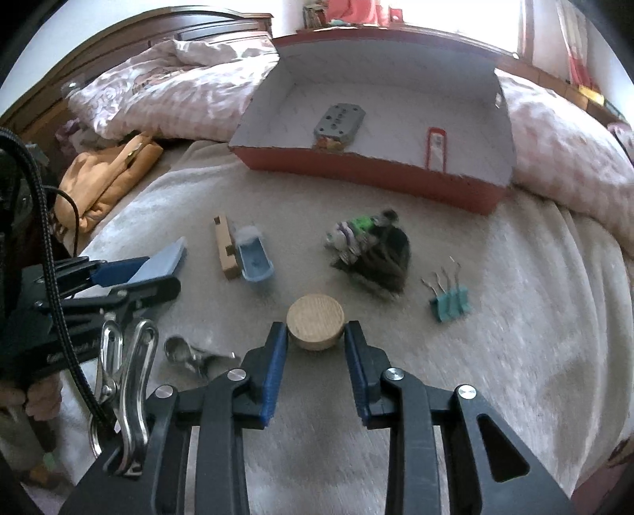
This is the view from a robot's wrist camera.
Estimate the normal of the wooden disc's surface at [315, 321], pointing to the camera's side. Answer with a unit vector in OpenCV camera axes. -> (-0.06, -0.72, -0.69)
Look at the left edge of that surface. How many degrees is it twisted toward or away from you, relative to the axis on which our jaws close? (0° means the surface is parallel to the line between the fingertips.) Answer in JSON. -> {"direction": "away", "degrees": 4}
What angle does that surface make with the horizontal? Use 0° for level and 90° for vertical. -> 6°
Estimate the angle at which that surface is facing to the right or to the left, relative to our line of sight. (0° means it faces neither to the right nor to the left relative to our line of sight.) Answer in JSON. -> {"direction": "left", "degrees": 5}
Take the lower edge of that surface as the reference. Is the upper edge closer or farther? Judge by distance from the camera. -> farther
